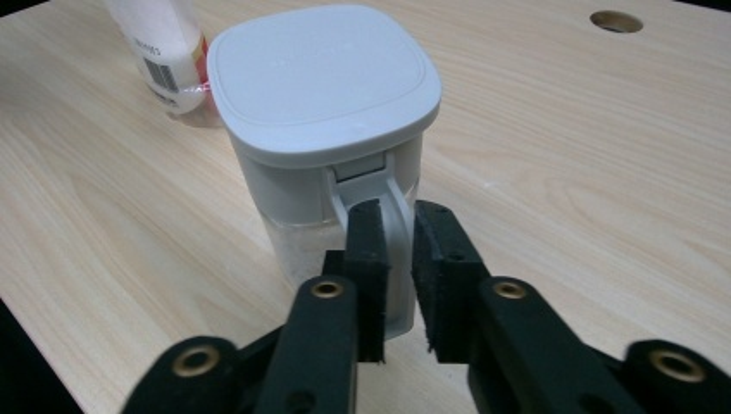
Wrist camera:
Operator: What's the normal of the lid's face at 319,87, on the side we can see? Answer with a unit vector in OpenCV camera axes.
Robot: x=0.00, y=-0.61, z=-0.80
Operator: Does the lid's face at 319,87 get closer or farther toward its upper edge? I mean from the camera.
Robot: Farther
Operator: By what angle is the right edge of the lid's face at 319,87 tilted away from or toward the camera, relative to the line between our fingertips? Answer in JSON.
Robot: {"direction": "toward", "degrees": 1}
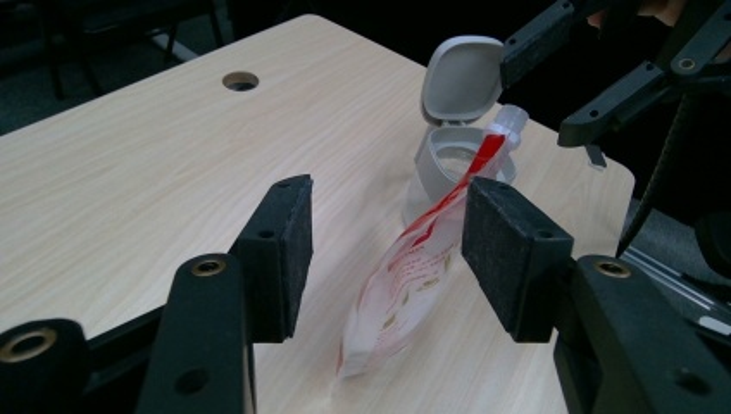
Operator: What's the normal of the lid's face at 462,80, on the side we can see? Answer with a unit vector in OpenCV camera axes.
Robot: x=0.19, y=0.77, z=-0.61
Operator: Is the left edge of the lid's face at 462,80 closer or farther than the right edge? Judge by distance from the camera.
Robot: Closer
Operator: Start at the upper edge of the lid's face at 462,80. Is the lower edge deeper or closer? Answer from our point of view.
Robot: Deeper
